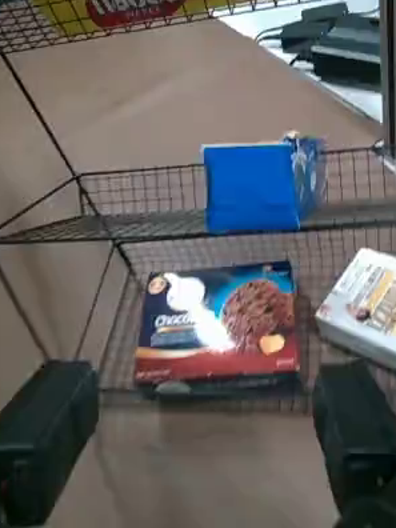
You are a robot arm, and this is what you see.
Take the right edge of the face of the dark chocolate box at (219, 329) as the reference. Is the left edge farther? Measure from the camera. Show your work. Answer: Normal (right, down, forward): (-0.25, -0.60, -0.76)
Result: yep
